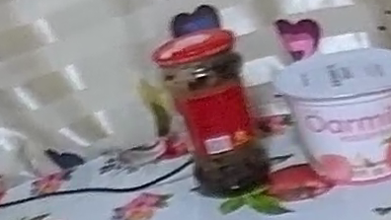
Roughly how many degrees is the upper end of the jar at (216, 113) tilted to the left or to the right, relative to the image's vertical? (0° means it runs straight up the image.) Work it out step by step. Ends: upper (191, 33); lower (240, 193)
Result: Left by 17°
